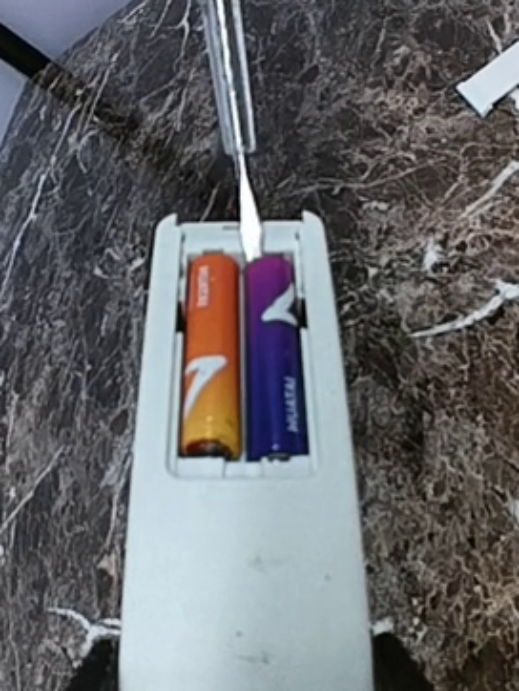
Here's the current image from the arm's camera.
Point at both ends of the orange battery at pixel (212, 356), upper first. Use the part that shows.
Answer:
(217, 254) and (208, 458)
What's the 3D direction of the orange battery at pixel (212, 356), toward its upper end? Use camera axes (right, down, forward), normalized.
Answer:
(-0.01, -0.78, 0.62)
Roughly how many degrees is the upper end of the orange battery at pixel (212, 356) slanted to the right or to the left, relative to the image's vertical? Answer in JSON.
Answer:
{"direction": "right", "degrees": 3}
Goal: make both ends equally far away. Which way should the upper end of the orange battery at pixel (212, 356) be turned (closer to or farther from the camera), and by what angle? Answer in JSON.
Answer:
{"turn": "closer", "degrees": 38}
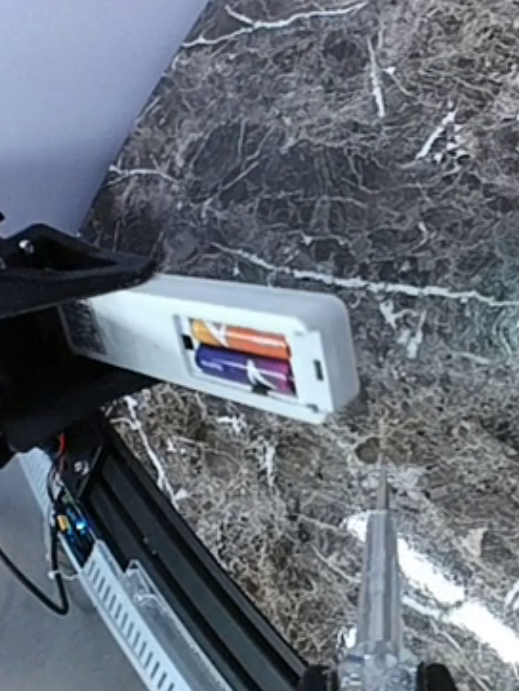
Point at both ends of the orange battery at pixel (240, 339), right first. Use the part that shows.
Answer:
(290, 349) and (190, 329)
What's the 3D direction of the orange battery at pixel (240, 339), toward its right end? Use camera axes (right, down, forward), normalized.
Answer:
(0.75, 0.15, -0.65)
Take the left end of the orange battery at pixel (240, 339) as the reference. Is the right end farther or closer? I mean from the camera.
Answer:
closer
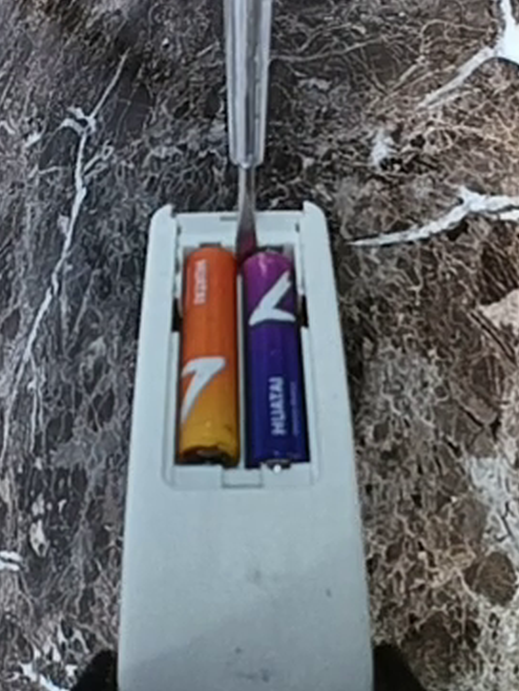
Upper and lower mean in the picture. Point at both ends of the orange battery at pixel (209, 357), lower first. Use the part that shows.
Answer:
(210, 466) and (208, 247)
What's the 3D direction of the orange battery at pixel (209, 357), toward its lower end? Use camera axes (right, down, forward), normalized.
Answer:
(0.05, 0.84, -0.55)
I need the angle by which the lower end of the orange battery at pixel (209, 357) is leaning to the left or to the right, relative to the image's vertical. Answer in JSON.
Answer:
{"direction": "none", "degrees": 0}
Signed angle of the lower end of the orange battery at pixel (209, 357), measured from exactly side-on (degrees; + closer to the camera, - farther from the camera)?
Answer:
33
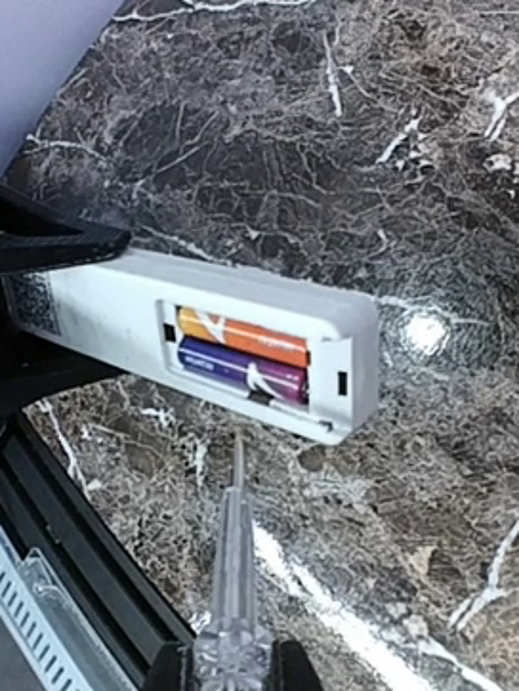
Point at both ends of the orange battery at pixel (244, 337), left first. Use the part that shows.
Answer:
(177, 318) and (310, 356)
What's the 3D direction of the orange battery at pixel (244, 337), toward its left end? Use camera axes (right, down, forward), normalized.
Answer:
(-0.82, -0.23, 0.53)
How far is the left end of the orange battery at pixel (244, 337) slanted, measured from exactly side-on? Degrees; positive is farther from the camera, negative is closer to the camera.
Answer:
34
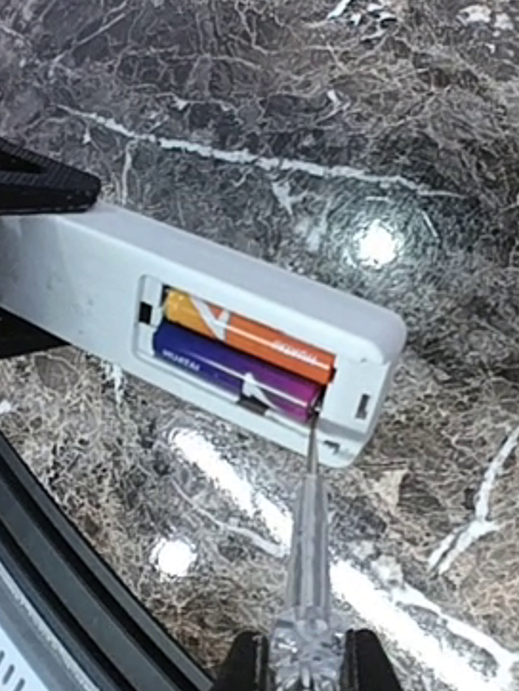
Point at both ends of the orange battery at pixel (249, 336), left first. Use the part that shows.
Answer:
(165, 301) and (332, 371)
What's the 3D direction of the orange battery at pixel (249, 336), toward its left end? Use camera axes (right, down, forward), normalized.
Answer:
(-0.88, -0.37, 0.30)
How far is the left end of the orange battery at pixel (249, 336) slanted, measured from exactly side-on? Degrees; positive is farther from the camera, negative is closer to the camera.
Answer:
19
